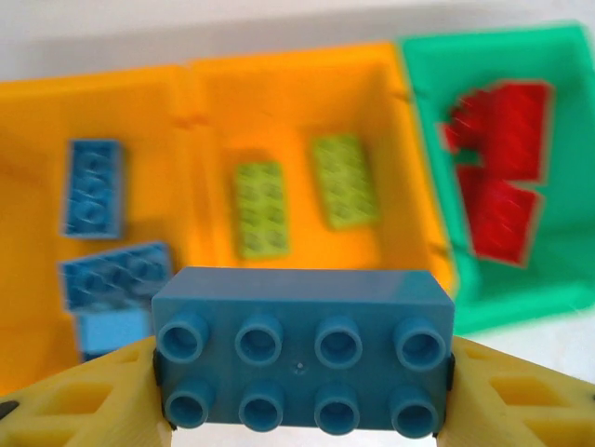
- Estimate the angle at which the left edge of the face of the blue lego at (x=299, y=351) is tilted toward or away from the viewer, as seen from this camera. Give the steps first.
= Normal (right, down, forward): (-0.06, 0.20, -0.98)
Result: 4 degrees away from the viewer.
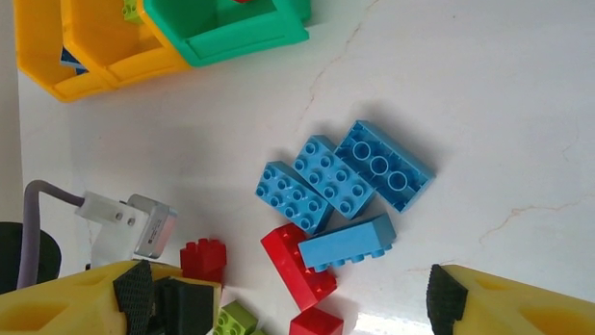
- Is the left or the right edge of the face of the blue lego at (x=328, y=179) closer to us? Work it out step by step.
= Normal (right, down, forward): (-0.55, 0.09, -0.83)
Result: The right edge.
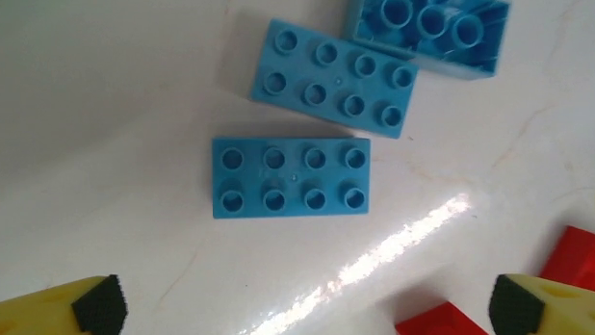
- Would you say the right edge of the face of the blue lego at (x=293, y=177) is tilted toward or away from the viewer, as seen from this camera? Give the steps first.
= Normal (right, down, forward): (0.17, 0.12, -0.98)
Result: Away from the viewer.
